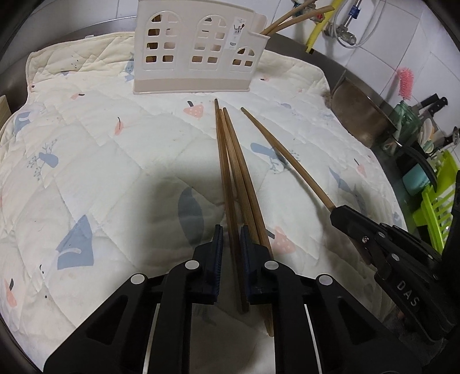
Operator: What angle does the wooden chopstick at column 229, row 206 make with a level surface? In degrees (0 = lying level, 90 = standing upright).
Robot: 1 degree.
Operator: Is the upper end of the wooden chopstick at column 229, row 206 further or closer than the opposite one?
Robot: Further.
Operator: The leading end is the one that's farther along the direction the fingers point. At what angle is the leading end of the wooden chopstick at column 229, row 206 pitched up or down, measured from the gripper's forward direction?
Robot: 43 degrees up.
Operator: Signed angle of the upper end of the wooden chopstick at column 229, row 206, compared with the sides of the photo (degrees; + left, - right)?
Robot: 8
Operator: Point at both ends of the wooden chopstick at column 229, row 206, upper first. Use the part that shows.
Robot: column 215, row 98 and column 244, row 313
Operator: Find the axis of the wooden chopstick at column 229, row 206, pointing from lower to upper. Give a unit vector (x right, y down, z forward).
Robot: [-0.12, -0.85, 0.51]
